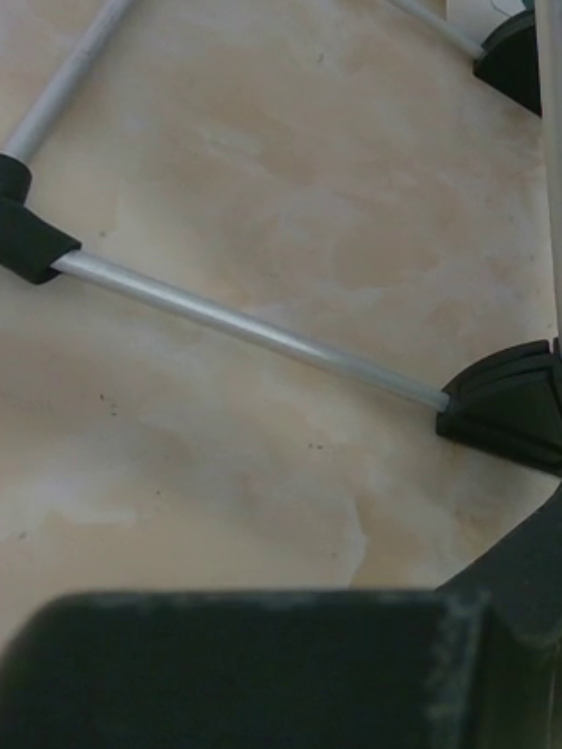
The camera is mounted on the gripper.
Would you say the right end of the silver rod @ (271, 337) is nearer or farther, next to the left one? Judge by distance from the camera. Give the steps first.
Ends: right (448, 402); left (57, 258)
Axis, left to right (right, down, forward): (0.92, 0.35, 0.17)
Result: Farther.
